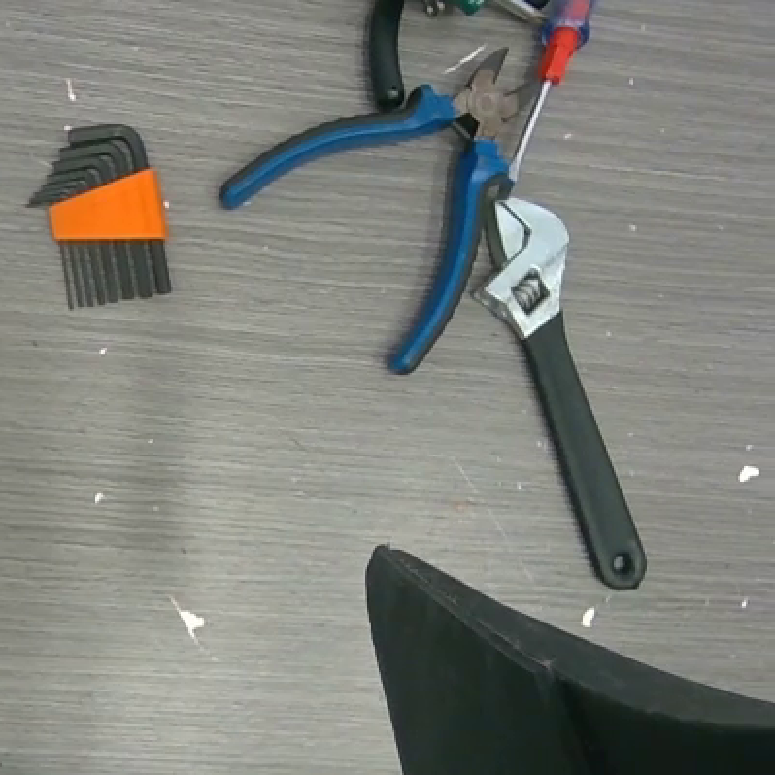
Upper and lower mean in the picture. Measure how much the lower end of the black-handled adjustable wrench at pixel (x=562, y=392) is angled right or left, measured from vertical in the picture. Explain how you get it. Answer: Ends: lower (x=624, y=589); upper (x=501, y=200)
Result: Right by 17 degrees
